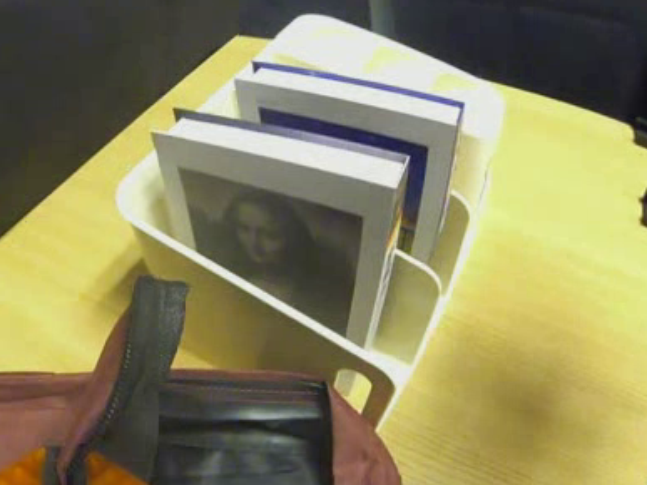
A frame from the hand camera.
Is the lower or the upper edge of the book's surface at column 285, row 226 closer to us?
Upper.
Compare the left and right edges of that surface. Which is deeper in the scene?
Left.
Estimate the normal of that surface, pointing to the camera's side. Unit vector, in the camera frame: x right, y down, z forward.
[-0.41, 0.64, -0.65]
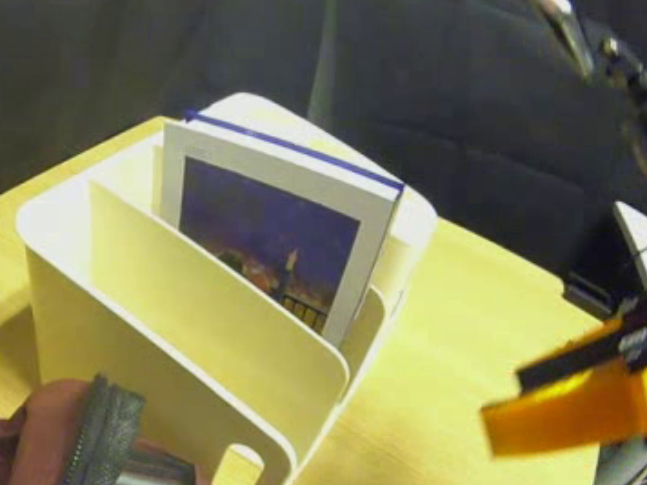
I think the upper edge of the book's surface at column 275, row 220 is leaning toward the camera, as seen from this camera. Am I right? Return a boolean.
True
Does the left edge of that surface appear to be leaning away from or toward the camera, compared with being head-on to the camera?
Away.
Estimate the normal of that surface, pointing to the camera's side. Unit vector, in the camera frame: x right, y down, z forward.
[-0.37, 0.41, -0.84]
